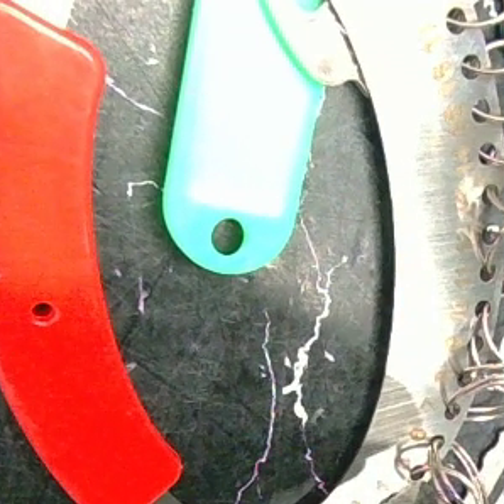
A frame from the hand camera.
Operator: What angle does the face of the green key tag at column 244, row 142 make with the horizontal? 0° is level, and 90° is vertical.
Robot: 3°.
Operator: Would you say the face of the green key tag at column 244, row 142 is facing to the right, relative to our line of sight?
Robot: Yes.
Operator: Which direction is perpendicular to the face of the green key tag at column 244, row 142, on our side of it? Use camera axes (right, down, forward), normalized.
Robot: (0.37, 0.19, -0.91)
